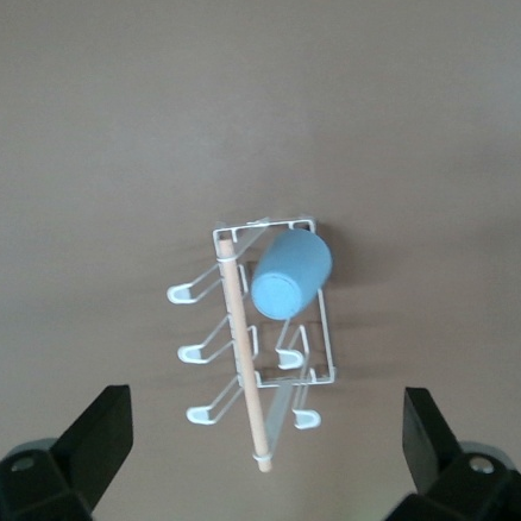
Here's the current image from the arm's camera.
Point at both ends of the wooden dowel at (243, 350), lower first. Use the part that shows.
(265, 471) and (223, 239)
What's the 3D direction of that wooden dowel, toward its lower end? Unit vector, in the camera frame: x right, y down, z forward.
[0.16, 0.96, 0.21]
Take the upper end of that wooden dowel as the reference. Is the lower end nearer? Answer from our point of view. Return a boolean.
false
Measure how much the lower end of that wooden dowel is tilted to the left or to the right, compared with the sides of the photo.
right by 10°
